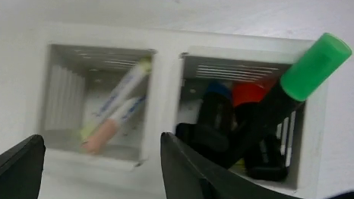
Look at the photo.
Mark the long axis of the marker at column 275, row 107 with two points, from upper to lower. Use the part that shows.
column 340, row 40 and column 219, row 164

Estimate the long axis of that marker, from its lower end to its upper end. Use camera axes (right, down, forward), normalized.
x=0.45, y=-0.70, z=-0.56

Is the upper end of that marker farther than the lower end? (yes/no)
no

